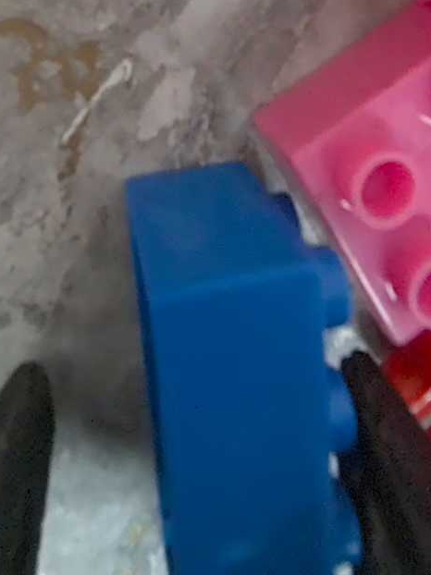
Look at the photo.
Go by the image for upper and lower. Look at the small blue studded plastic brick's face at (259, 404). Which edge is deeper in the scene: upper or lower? lower
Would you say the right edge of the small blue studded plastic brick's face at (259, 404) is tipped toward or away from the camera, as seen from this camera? away
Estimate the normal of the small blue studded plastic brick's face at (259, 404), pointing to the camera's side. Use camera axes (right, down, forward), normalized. [0.25, 0.48, -0.84]
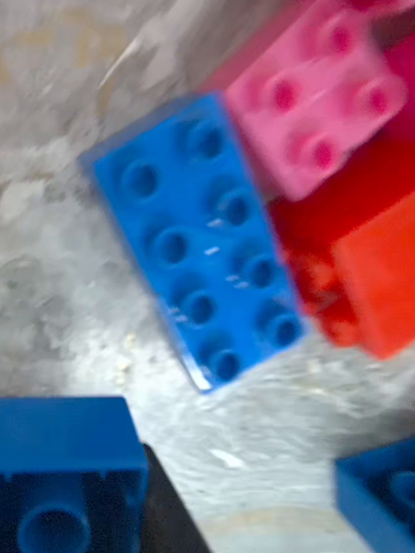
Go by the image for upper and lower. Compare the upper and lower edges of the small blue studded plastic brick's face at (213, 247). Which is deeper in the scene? lower
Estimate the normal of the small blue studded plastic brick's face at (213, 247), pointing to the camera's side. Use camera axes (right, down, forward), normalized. [0.43, 0.29, -0.85]
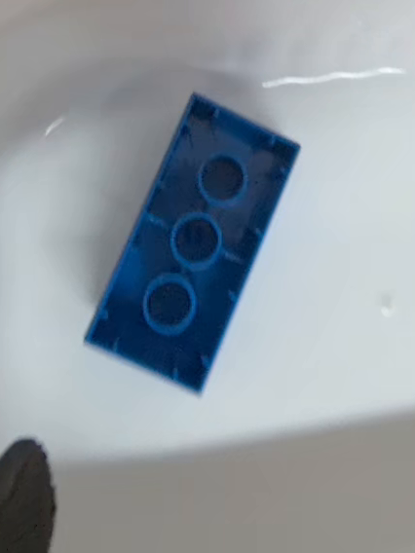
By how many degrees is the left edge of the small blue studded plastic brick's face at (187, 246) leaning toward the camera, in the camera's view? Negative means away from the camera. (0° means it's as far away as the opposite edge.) 2
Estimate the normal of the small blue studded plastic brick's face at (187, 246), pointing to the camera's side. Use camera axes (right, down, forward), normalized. [0.06, 0.10, -0.99]
